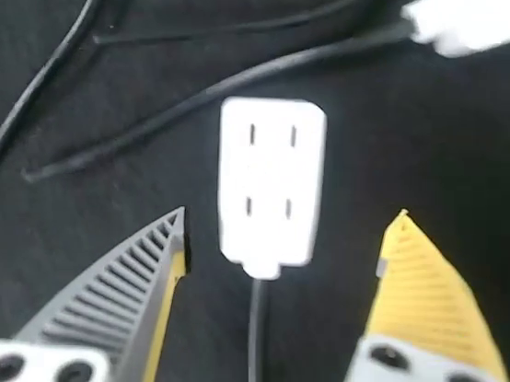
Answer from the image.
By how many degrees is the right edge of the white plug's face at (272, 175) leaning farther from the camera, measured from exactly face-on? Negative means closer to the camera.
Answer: 7
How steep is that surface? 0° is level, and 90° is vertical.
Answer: 4°.
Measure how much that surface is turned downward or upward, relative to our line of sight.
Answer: 12° down.
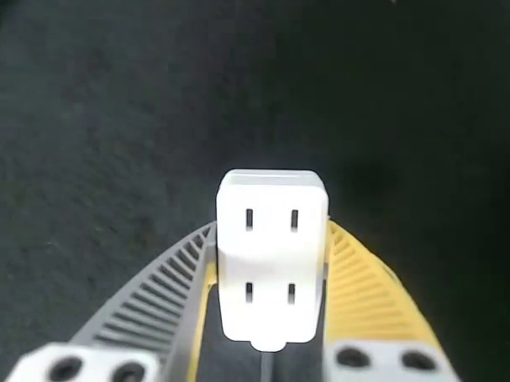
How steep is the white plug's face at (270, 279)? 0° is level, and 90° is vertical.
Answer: 8°.
